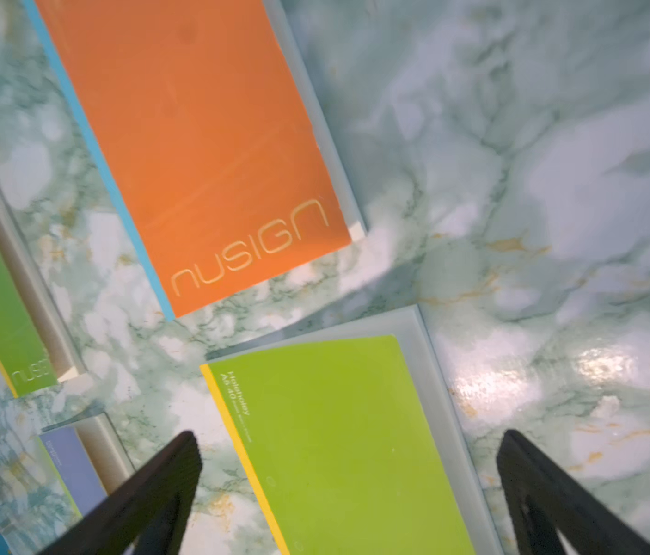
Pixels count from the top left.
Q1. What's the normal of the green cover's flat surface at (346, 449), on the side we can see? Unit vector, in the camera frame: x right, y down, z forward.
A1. x=-0.39, y=0.26, z=-0.88

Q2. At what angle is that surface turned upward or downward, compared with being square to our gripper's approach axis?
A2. Up by 11 degrees.

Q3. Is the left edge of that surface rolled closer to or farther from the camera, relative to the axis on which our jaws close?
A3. Farther.

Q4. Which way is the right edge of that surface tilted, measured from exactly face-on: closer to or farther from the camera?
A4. Closer.

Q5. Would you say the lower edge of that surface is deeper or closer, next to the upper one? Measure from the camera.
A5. Deeper.

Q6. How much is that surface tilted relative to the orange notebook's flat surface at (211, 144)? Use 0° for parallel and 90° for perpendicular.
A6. 1 degree.

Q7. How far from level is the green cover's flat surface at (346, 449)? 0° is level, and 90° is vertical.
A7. 0 degrees.

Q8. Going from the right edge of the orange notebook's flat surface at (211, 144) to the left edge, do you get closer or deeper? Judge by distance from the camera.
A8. Deeper.

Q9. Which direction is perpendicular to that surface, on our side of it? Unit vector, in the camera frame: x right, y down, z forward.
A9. x=-0.41, y=0.28, z=-0.87

